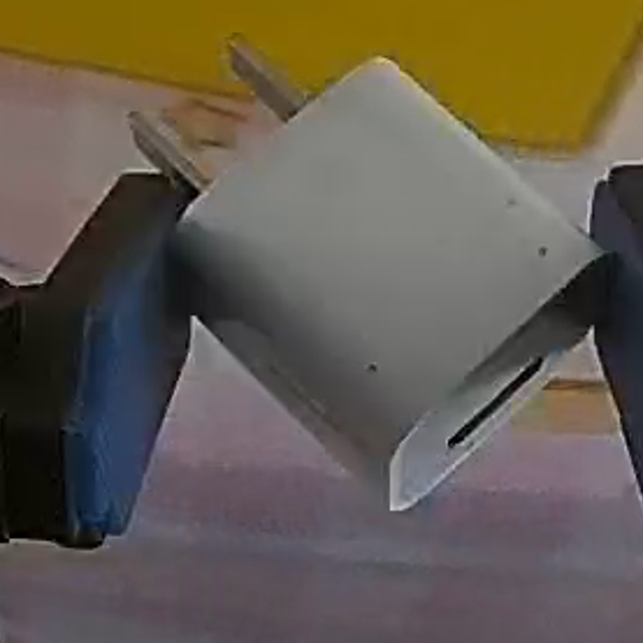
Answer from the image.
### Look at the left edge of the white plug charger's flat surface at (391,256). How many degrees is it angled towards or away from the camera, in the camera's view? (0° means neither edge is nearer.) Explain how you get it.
Normal (right, down, forward): [-0.11, -0.39, -0.91]
Result: 5° away

